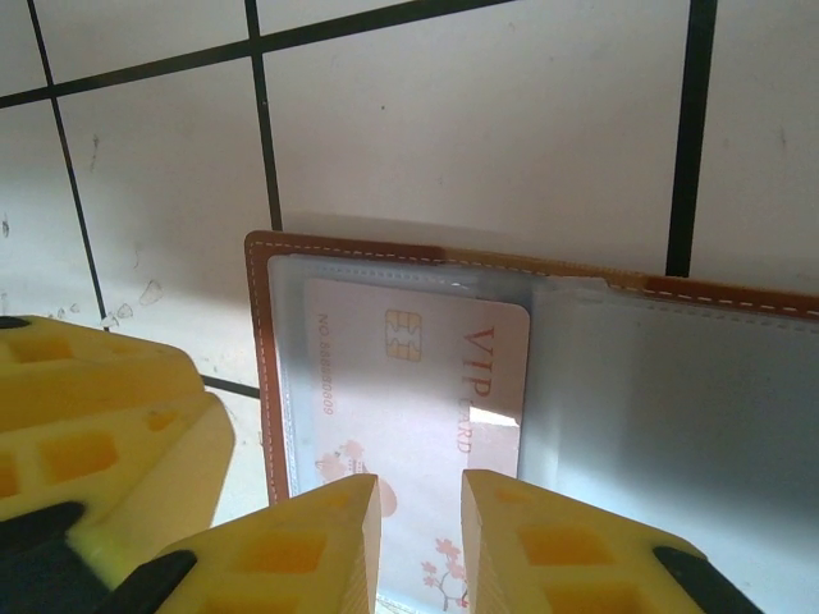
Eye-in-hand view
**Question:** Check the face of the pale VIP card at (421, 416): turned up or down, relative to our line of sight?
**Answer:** Down.

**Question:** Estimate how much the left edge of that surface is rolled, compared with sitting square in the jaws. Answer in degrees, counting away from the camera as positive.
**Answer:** 27

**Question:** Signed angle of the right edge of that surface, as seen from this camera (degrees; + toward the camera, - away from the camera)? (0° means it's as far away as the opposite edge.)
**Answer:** 29

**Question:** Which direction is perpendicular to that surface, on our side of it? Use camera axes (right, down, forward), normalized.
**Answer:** (-0.45, 0.27, -0.85)

